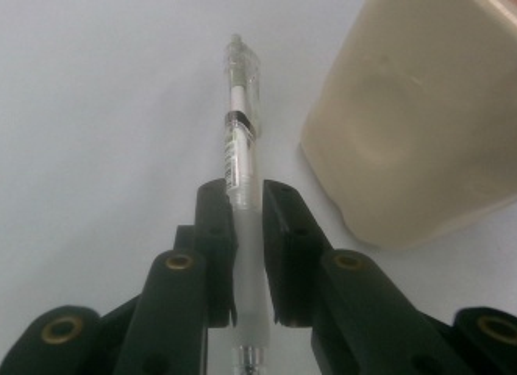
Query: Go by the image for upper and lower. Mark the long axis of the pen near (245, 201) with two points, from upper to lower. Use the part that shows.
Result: (237, 34) and (253, 374)
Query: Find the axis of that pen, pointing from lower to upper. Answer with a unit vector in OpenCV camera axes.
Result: x=-0.06, y=-0.94, z=0.34
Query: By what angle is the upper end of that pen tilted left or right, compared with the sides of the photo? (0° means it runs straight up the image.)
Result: 3 degrees left
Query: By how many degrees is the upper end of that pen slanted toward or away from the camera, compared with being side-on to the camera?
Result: 23 degrees away
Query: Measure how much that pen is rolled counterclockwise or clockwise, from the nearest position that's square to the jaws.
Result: 1 degree counterclockwise
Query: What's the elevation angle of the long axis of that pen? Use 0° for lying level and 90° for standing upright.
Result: 8 degrees
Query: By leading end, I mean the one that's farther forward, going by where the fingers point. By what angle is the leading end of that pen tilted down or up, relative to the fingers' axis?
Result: 52 degrees up
